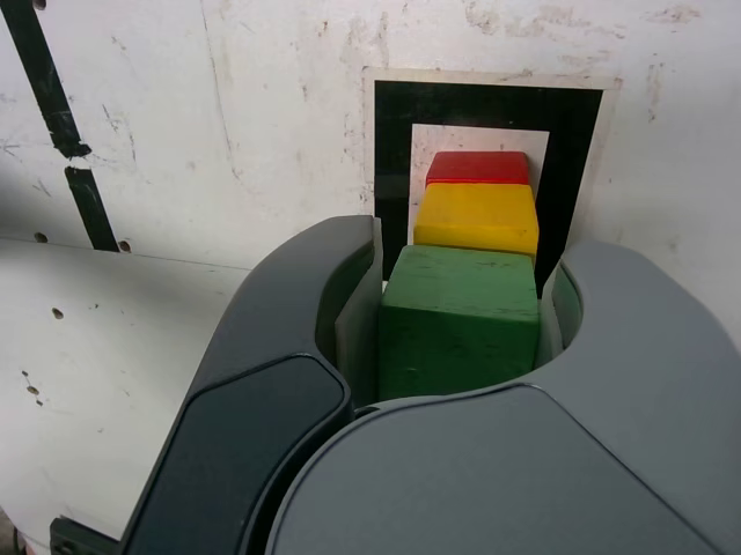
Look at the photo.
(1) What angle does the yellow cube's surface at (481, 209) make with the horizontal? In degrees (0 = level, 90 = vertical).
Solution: 87 degrees
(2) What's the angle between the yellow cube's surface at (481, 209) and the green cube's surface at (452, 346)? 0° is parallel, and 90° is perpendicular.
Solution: 78 degrees
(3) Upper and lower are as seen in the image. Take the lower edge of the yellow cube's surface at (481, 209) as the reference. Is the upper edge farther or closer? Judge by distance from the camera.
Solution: farther
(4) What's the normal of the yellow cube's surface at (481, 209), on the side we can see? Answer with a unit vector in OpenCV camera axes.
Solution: (-0.07, -0.82, -0.56)
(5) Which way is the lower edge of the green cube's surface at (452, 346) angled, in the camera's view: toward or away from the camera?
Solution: away from the camera
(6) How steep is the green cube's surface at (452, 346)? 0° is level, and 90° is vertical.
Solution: 9 degrees
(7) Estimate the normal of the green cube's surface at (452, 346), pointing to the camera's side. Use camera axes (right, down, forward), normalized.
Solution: (-0.19, 0.37, -0.91)
